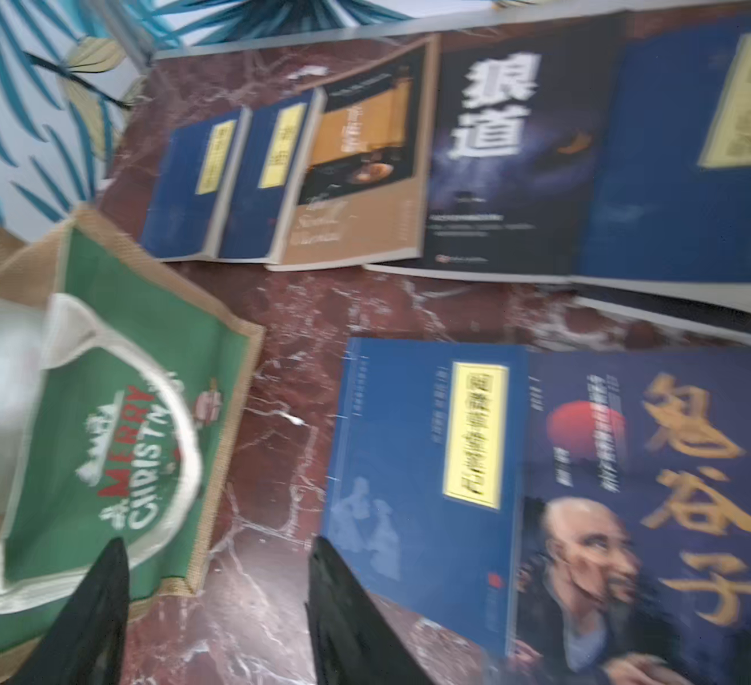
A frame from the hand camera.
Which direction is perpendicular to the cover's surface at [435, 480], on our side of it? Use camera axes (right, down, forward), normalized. [-0.25, -0.25, -0.94]
